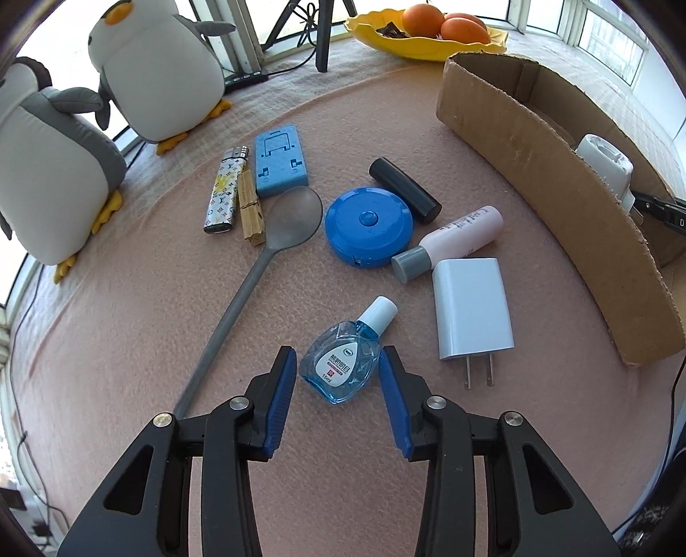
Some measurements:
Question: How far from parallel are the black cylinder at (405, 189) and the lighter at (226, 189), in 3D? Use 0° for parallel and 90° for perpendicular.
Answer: 32°

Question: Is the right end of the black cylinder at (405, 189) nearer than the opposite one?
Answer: Yep

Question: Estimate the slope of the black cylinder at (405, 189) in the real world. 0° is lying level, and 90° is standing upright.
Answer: 0°

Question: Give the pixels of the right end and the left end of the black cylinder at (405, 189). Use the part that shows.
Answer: (436, 217) and (372, 162)

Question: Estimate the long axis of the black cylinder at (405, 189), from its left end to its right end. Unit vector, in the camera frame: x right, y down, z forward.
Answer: x=0.59, y=0.72, z=-0.36

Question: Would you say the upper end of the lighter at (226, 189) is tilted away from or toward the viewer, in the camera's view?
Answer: Away

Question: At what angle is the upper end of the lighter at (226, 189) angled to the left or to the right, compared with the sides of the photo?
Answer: 13° right

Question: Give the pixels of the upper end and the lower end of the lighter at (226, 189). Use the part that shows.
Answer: (237, 144) and (217, 235)

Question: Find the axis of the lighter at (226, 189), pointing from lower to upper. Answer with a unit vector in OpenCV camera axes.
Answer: x=-0.08, y=-0.92, z=0.38

